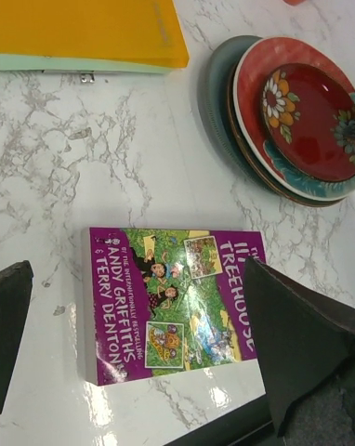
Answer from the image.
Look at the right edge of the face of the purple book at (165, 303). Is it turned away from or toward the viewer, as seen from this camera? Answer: away from the viewer
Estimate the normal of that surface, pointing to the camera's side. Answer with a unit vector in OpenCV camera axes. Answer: (0.53, -0.24, -0.82)
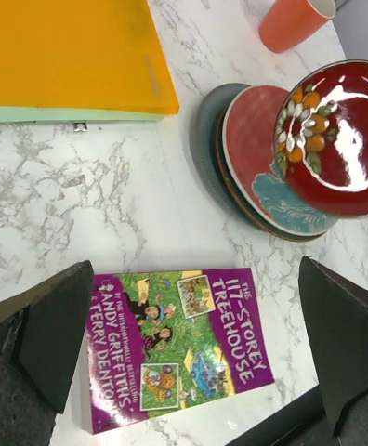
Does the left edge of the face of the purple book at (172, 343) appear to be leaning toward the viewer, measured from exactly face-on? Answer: yes
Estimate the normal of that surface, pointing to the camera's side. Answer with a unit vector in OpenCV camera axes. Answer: (0.51, -0.30, -0.81)
